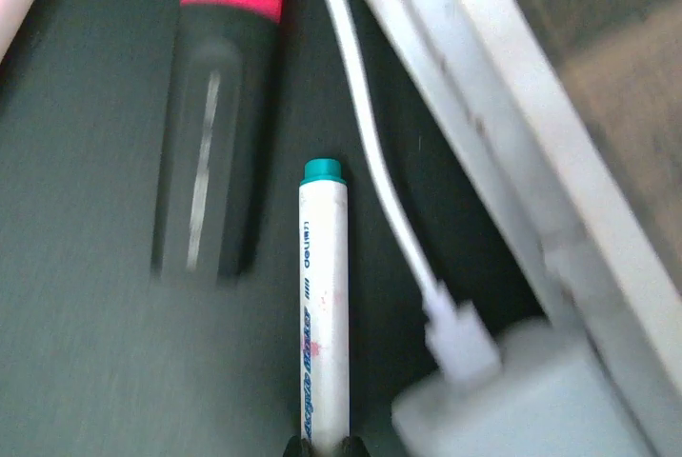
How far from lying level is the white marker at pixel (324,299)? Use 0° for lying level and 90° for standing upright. 1 degree
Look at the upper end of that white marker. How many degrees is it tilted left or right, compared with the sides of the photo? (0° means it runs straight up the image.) 1 degree left
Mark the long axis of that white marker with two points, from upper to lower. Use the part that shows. (322,159) and (326,456)
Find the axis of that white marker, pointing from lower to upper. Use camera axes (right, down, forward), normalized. (-0.02, -1.00, 0.08)
